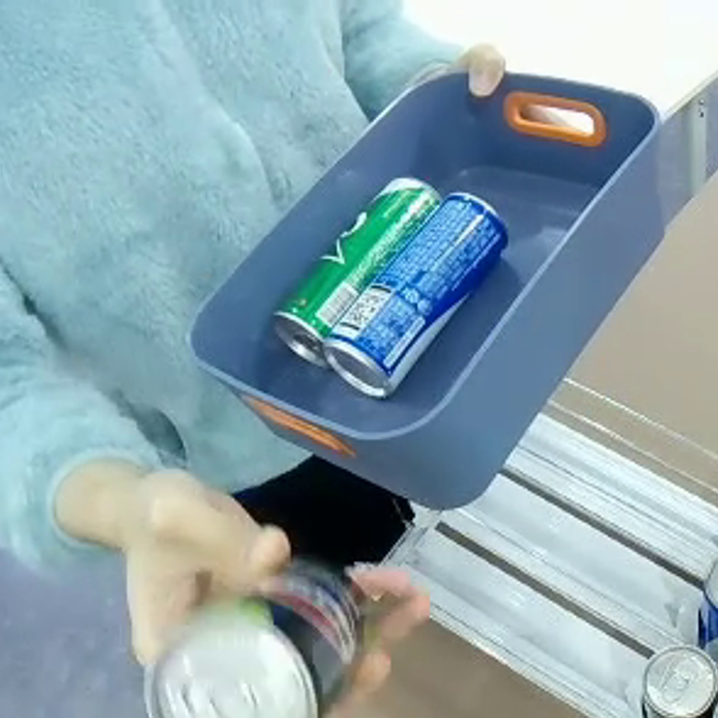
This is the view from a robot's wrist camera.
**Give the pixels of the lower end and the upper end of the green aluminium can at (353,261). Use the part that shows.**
(285,345) and (423,180)

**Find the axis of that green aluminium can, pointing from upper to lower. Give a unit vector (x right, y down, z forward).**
[-0.57, 0.76, -0.30]

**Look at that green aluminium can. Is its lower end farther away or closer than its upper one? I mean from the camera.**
closer

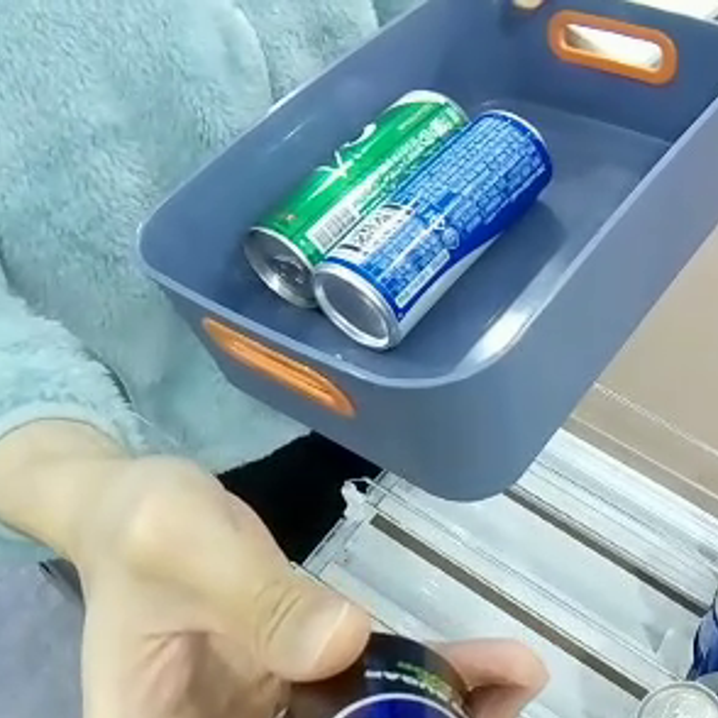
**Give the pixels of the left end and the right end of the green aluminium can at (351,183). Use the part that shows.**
(256,274) and (450,96)

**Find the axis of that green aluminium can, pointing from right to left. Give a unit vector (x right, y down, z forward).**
[-0.63, 0.69, -0.35]

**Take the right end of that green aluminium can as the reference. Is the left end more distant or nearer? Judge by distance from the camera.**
nearer

